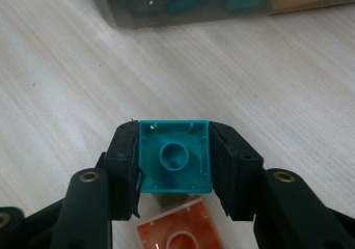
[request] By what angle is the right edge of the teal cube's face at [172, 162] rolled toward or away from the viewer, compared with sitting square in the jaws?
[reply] 1 degree toward the viewer
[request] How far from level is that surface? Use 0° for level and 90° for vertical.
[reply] 5 degrees
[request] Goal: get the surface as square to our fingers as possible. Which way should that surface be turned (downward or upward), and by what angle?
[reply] turn it 35 degrees downward
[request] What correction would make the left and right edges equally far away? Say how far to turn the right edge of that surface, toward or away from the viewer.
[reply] turn it 4 degrees toward the viewer
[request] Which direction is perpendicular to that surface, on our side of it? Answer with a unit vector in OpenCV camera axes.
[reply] (0.09, -0.29, -0.95)
